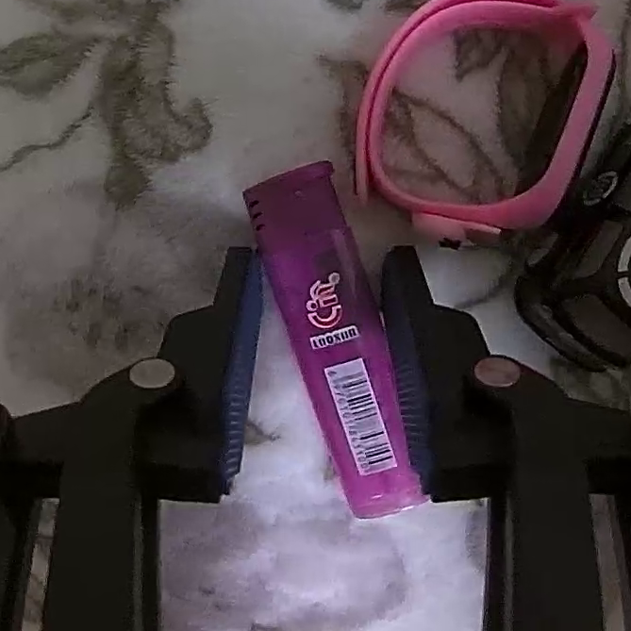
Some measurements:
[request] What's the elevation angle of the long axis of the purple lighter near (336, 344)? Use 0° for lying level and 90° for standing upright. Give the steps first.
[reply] Ends: upper (283, 172); lower (393, 513)
Axis, lower to upper (right, down, forward): [-0.30, -0.95, -0.12]
Up: [-0.03, 0.14, -0.99]
Result: 0°.
